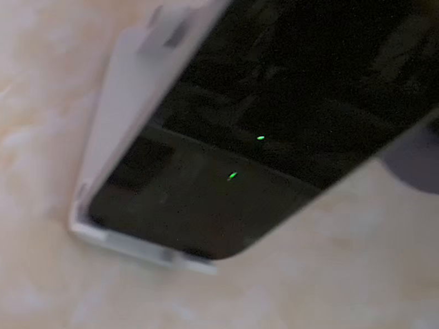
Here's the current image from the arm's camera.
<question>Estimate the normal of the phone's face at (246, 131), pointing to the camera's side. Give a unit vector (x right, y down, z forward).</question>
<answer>x=0.15, y=0.65, z=-0.75</answer>
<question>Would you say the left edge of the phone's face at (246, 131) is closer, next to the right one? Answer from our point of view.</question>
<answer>Yes.</answer>
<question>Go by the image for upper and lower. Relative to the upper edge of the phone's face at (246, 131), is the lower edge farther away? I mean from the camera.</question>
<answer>Yes.</answer>
